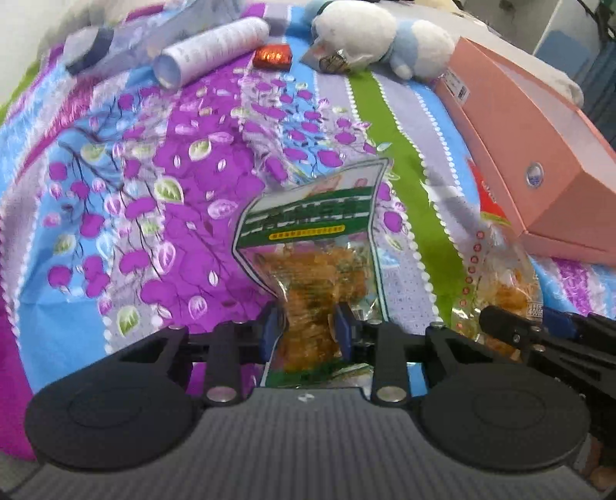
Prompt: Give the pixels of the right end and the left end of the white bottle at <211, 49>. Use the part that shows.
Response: <268, 26> and <156, 78>

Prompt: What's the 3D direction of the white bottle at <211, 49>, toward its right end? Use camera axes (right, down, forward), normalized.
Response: [0.46, -0.74, 0.49]

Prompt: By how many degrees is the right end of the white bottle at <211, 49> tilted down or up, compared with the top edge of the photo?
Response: up by 25 degrees

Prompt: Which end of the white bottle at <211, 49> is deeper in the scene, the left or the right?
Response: the right end

